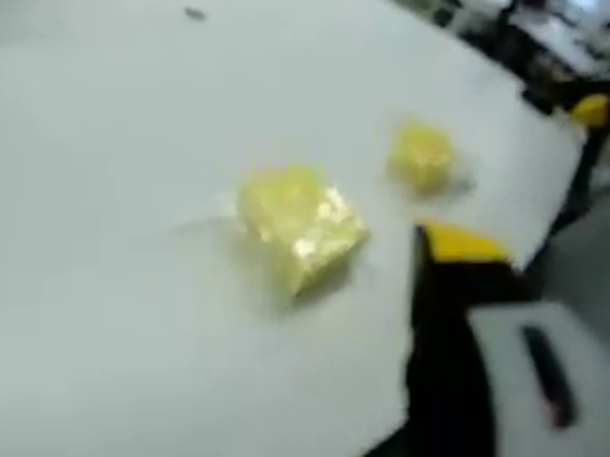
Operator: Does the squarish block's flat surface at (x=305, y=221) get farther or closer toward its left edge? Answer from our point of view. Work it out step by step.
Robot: Normal (right, down, forward): [0.32, -0.56, -0.76]
Result: closer
